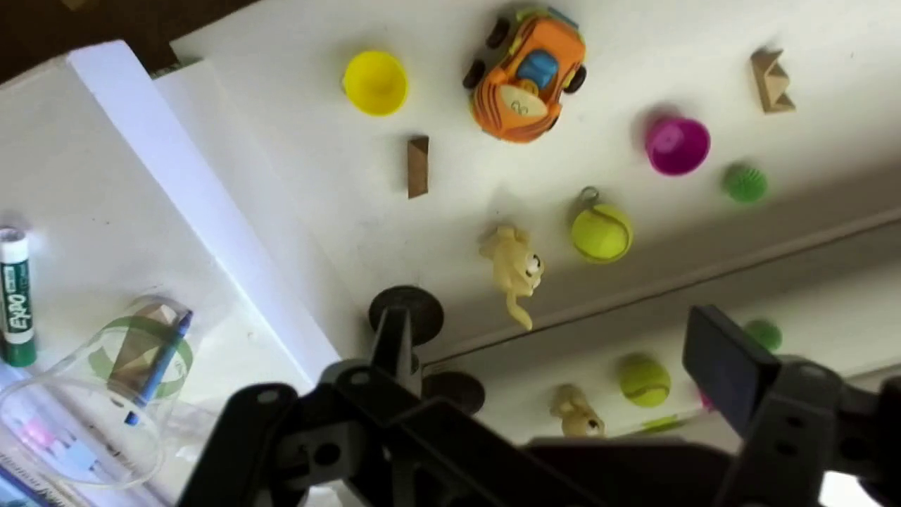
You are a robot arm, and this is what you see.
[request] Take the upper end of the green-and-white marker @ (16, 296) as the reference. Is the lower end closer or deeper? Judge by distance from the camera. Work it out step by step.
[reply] Ends: lower (19, 367); upper (14, 226)
Axis, upper to lower (right, down, forward): x=-0.36, y=0.82, z=0.45
Result: Deeper
